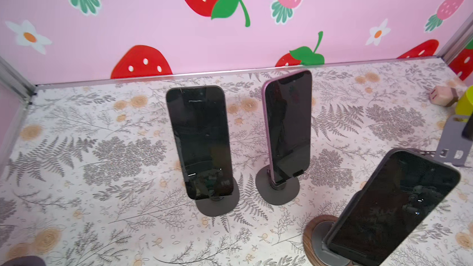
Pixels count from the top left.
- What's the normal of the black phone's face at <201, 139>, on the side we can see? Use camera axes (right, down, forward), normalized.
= [0.08, 0.25, -0.97]
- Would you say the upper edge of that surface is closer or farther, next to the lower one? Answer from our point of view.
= closer
